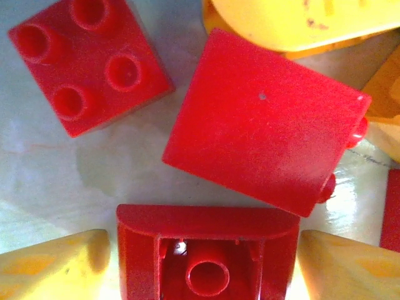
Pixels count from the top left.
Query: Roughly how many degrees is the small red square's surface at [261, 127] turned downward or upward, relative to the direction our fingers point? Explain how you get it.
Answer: Normal (right, down, forward): [-0.02, 0.20, -0.98]
Fingers: [0.02, -0.49, 0.87]
Result: upward by 18°
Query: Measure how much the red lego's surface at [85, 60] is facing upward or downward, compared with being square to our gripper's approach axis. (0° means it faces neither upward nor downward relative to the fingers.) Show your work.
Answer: Normal (right, down, forward): [0.02, 0.20, -0.98]
Fingers: [0.02, -0.49, 0.87]
Result: upward by 18°
